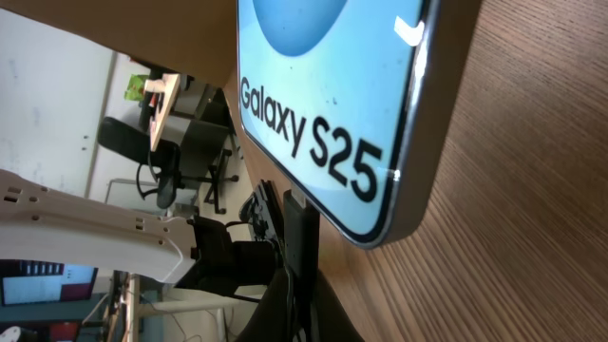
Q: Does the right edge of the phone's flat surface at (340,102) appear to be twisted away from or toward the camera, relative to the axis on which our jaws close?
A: toward
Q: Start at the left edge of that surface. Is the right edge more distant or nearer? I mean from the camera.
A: nearer
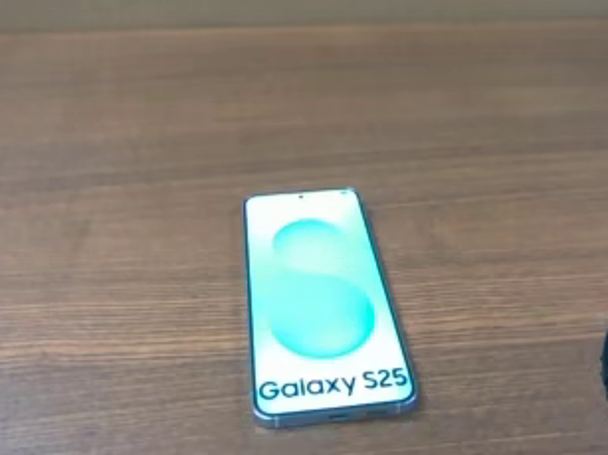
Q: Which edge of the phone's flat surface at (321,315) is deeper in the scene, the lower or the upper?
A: upper
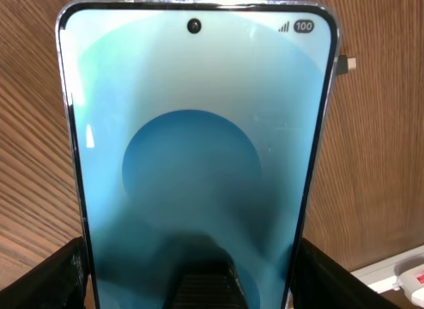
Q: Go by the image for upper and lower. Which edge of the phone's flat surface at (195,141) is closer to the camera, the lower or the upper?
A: upper
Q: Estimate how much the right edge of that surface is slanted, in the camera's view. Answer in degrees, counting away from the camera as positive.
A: 1
